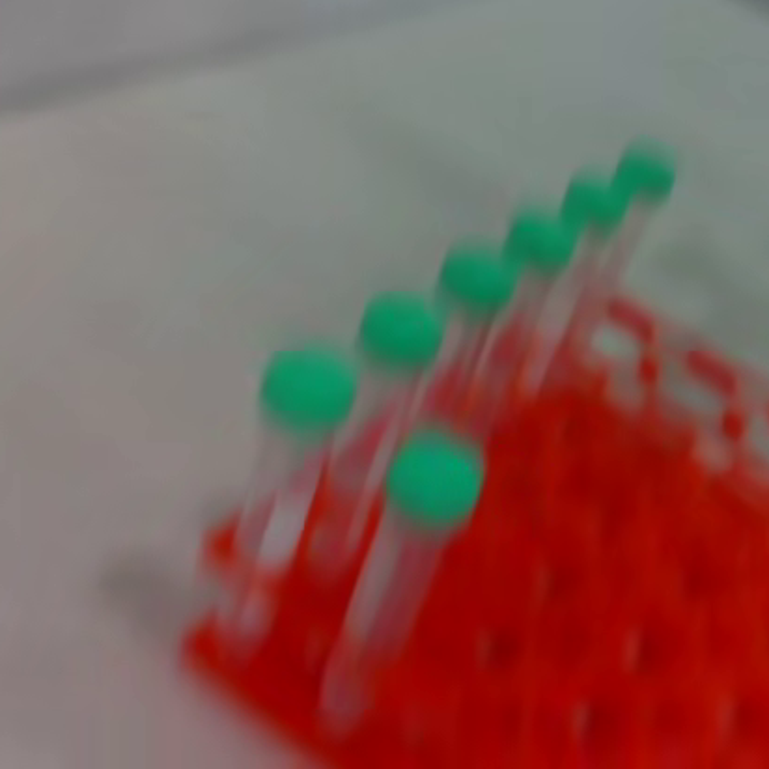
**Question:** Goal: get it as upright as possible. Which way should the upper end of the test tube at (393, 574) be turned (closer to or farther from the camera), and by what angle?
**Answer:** turn it farther from the camera by 3 degrees

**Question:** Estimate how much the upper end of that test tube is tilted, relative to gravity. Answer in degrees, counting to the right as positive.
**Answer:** 2

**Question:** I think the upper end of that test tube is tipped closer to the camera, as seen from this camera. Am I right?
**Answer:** yes

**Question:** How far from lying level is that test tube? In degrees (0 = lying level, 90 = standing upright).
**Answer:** 87 degrees

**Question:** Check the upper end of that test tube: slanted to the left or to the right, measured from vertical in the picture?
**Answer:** right

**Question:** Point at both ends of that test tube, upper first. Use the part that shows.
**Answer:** (454, 437) and (328, 721)

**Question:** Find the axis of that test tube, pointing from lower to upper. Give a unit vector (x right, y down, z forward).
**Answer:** x=0.25, y=-0.68, z=-0.69

